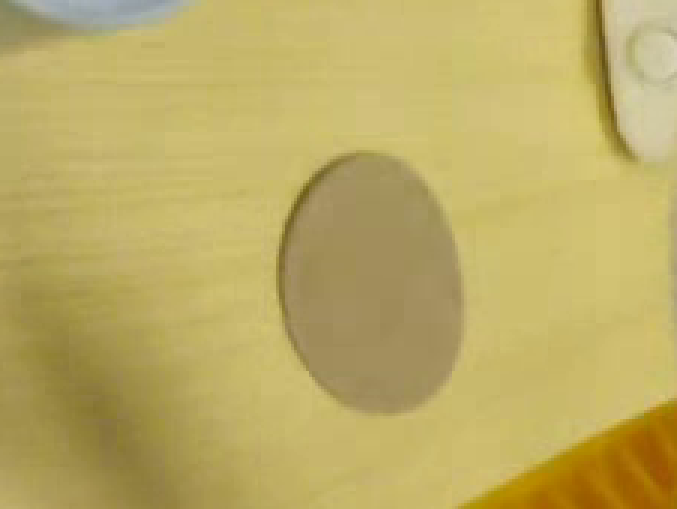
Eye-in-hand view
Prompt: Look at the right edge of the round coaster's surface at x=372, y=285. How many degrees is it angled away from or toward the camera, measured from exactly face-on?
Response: 50 degrees away.

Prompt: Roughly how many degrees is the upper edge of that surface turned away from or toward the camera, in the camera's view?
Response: 1 degree away.

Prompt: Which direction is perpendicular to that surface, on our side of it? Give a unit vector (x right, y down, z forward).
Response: (0.74, -0.03, -0.67)

